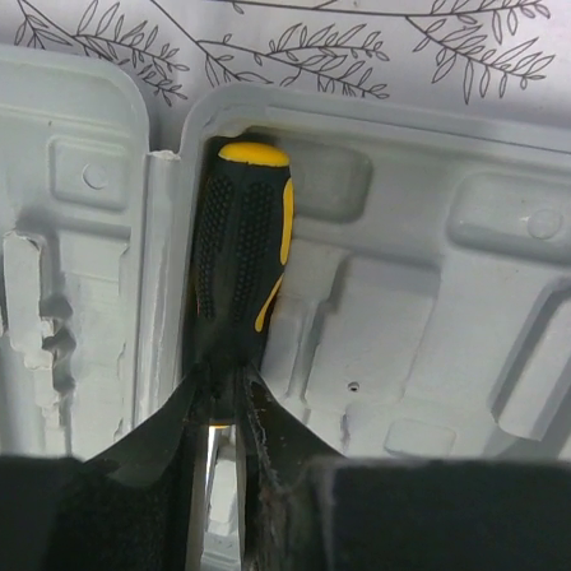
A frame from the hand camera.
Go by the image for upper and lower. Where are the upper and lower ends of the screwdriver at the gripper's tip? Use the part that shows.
(254, 142) and (224, 377)
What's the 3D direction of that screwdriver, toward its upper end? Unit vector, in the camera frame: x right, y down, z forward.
(0.16, -0.87, -0.46)
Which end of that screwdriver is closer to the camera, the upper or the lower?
Upper
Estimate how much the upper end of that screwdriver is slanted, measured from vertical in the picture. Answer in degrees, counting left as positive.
-7
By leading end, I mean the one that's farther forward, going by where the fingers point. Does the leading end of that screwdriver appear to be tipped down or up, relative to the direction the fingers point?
Up
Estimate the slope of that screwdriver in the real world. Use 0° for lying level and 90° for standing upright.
7°
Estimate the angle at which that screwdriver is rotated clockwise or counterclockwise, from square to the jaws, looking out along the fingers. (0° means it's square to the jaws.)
6° clockwise
